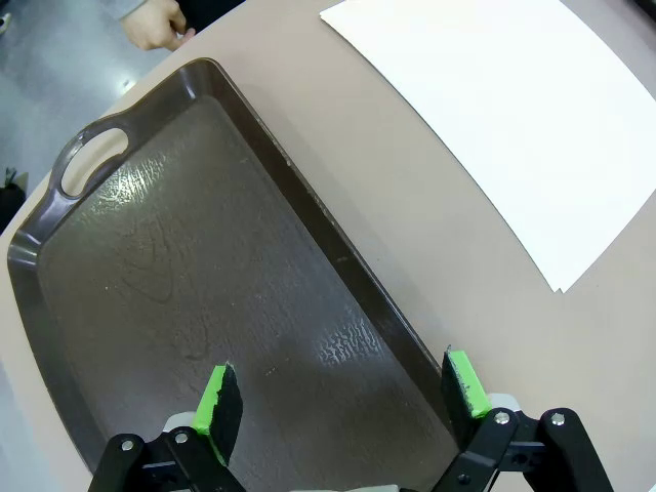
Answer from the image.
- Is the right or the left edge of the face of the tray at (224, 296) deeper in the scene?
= the left edge
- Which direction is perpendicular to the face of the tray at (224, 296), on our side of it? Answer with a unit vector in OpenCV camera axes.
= x=-0.14, y=-0.16, z=-0.98
